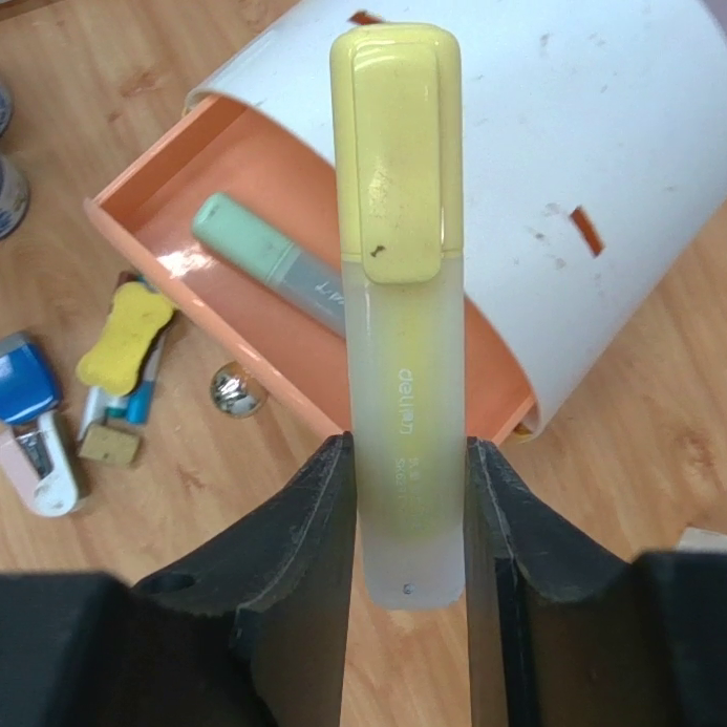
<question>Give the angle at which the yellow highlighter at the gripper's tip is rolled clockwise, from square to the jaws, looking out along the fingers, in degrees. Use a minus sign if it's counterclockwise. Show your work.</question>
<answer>Ends: upper (394, 23); lower (412, 609)
Axis, lower to upper (right, down, forward): [-0.05, -0.95, -0.32]
Fingers: [0.04, -0.76, 0.65]
Result: -1</answer>
